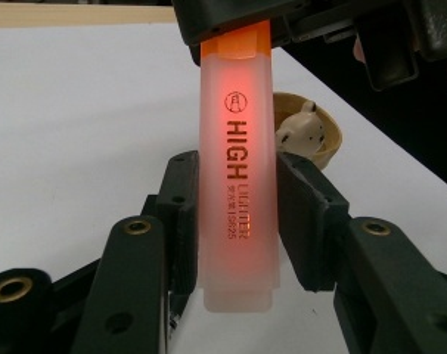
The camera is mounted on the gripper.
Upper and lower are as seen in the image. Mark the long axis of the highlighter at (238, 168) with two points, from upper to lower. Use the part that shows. (236, 22) and (240, 312)
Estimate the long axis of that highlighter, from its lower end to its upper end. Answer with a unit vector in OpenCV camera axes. x=-0.01, y=-1.00, z=0.09
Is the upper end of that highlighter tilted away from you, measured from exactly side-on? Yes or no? Yes.
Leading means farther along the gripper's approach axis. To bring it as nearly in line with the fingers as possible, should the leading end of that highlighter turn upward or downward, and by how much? Turn it down by 66 degrees.
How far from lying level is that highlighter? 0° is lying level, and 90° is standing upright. 34 degrees.
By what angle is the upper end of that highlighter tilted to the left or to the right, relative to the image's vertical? Left by 1 degree.
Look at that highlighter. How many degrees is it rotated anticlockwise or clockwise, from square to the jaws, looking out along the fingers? Anticlockwise by 1 degree.
